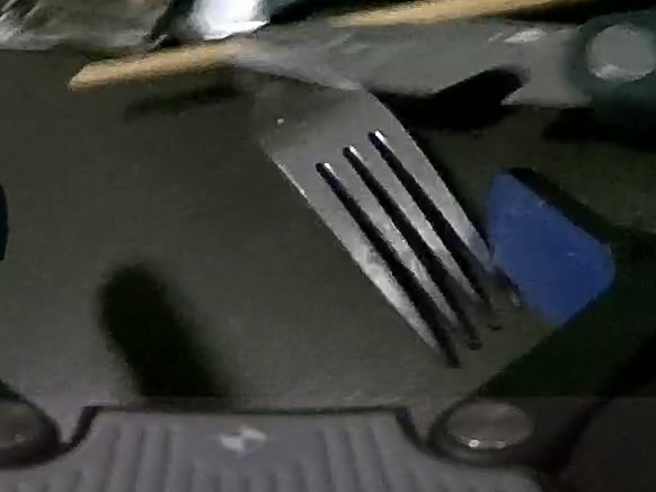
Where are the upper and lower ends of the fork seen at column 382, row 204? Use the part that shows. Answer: column 277, row 70 and column 488, row 337
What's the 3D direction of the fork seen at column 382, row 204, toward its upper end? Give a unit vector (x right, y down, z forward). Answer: (-0.55, -0.76, 0.34)
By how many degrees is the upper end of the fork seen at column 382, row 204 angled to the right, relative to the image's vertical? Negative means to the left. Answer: -38
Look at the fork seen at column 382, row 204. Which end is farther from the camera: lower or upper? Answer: upper
